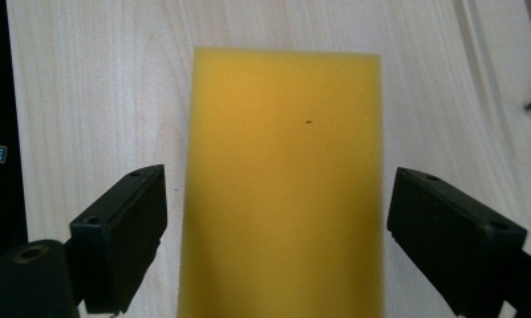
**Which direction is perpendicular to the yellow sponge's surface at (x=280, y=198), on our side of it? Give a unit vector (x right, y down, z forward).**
(0.05, -0.11, -0.99)

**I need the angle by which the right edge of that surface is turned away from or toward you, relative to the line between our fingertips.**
Toward by 1°.

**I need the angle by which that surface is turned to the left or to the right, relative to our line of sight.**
Right by 6°.

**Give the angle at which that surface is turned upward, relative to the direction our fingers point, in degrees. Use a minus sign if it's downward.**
24

